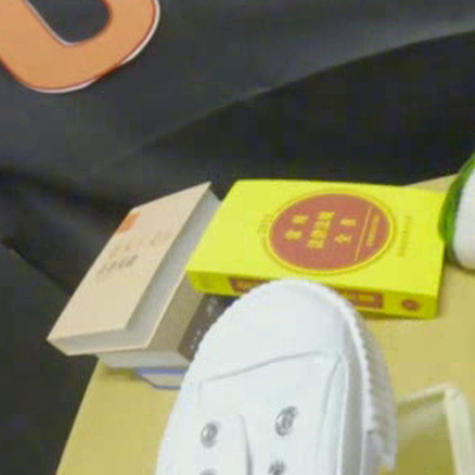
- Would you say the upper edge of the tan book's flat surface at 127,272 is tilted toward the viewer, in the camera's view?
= Nope.
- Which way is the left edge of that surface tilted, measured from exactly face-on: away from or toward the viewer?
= Away from the viewer.
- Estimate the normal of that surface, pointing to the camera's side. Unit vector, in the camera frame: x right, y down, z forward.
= x=-0.52, y=-0.70, z=-0.48
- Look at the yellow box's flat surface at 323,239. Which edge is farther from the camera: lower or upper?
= The upper edge.
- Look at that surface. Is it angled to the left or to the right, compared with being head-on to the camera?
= To the left.
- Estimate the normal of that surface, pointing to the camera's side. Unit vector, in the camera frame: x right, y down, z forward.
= x=-0.25, y=-0.70, z=-0.67
